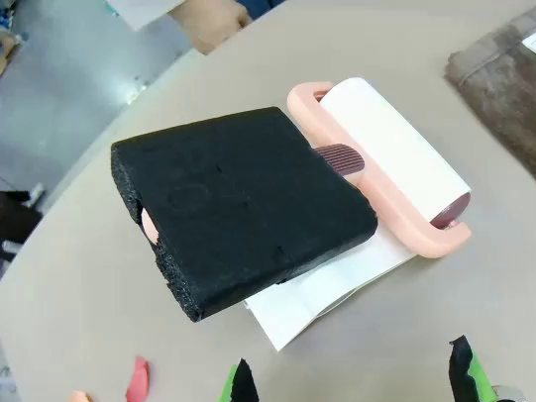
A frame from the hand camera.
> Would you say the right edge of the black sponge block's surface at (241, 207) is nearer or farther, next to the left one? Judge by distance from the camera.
Farther
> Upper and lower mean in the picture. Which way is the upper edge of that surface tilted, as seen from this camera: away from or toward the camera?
Away from the camera
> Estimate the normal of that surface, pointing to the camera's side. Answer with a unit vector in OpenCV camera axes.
[0.25, -0.63, -0.73]
